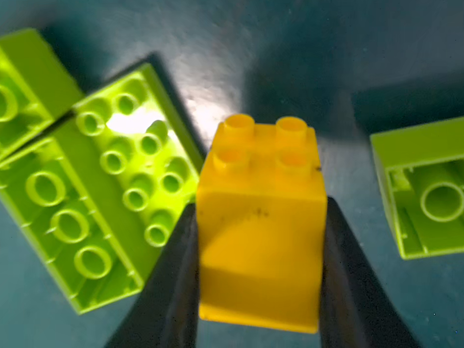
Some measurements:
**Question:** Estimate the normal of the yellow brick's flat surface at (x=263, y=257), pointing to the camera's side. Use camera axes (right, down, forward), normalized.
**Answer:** x=-0.12, y=0.48, z=-0.87

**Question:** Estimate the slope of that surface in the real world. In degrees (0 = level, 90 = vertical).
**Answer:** 6 deg

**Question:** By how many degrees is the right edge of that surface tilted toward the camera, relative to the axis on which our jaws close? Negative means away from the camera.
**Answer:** 5

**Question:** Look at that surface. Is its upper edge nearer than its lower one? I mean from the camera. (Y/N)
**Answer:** Y

